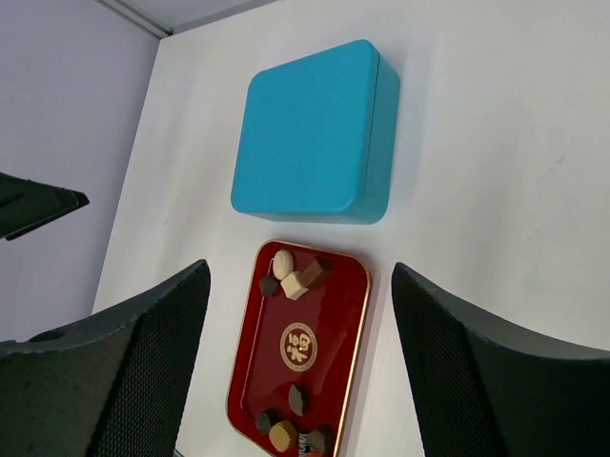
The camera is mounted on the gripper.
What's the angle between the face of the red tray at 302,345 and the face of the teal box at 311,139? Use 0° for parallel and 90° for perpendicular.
0°

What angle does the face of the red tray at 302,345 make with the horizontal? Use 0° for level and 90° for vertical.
1°

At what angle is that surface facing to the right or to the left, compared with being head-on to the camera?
37° to the left

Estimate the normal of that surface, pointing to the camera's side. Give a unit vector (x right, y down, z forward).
(-0.60, -0.18, -0.78)

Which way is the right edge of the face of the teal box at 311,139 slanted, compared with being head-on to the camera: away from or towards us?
towards us

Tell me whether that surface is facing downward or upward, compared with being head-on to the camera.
upward

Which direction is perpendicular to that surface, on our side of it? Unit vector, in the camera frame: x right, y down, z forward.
(-0.60, -0.18, -0.78)

